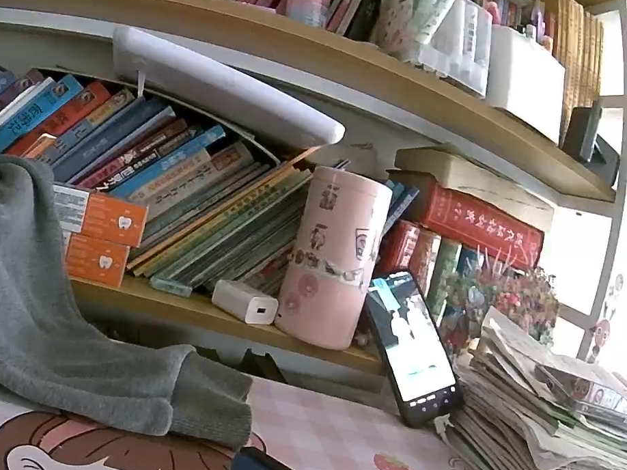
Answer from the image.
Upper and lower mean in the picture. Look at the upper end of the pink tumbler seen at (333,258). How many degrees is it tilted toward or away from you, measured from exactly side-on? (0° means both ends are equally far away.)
toward me by 2°
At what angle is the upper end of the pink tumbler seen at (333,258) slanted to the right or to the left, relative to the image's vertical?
to the right by 14°
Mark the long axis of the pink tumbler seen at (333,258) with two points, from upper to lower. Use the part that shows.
(352,173) and (309,343)
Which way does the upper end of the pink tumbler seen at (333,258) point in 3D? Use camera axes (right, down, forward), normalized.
x=0.26, y=-0.97, z=0.00
